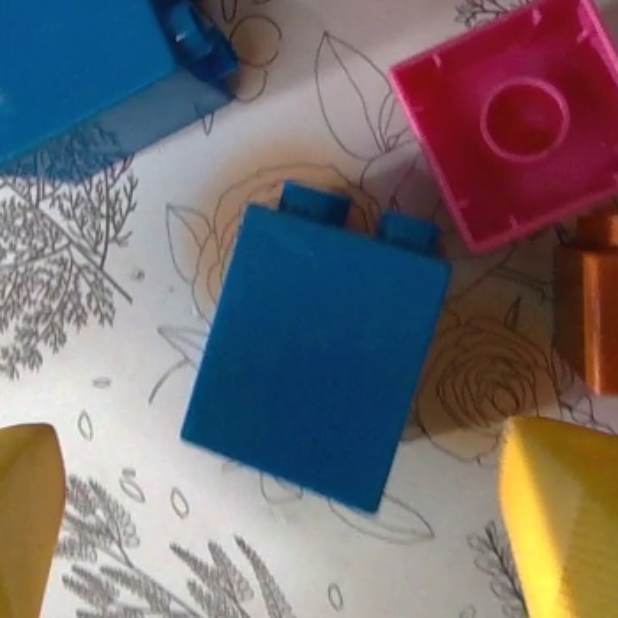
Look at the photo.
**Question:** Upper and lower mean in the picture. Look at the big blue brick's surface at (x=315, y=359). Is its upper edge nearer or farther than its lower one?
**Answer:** Nearer.

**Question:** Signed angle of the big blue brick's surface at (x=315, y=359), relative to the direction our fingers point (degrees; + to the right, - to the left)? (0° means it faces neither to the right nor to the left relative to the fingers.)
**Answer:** -13

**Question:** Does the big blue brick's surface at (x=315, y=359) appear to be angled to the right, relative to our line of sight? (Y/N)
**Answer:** N

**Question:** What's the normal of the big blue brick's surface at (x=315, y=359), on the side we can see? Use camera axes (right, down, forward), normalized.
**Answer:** (-0.15, 0.11, -0.98)

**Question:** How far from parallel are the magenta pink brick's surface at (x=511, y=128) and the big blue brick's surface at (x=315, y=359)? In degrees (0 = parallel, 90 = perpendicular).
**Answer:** 10°.

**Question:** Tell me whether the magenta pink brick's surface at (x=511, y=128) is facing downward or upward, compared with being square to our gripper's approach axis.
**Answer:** Up.

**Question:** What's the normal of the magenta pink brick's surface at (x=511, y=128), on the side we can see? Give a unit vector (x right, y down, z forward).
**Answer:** (-0.05, -0.02, -1.00)

